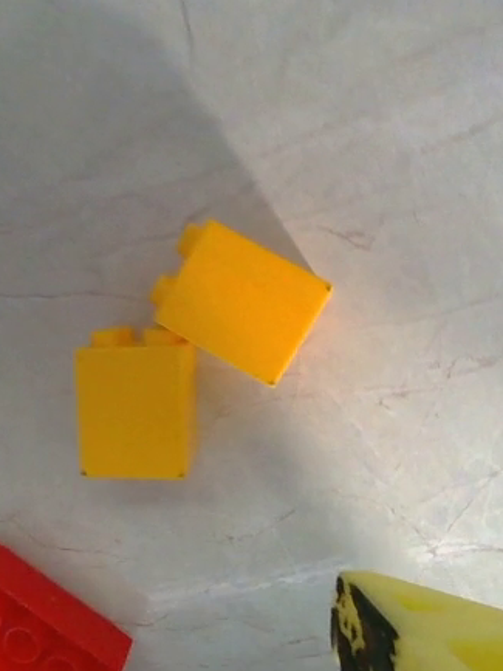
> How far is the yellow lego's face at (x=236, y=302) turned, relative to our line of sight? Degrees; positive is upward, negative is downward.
-2
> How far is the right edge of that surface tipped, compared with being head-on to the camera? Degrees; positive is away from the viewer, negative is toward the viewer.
-3
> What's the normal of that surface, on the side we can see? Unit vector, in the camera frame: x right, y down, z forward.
x=-0.02, y=0.09, z=-1.00
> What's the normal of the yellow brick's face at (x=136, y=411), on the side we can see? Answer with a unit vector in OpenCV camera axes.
x=0.00, y=0.08, z=-1.00
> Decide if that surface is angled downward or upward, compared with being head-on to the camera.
Down
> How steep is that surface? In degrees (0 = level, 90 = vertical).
1 degree
